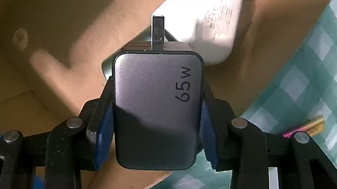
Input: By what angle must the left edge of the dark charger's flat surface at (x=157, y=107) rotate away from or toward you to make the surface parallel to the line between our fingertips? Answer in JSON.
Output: {"turn": "toward", "degrees": 1}
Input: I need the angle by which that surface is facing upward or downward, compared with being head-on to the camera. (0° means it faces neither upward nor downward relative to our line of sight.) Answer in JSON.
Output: {"direction": "down", "degrees": 17}
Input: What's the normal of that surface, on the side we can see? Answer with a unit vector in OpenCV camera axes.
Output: x=0.03, y=0.23, z=-0.97
